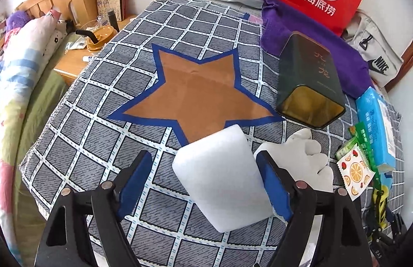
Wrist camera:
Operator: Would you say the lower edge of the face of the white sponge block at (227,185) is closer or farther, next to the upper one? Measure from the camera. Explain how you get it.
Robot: Normal (right, down, forward): [-0.02, 0.18, -0.98]
Result: Farther.
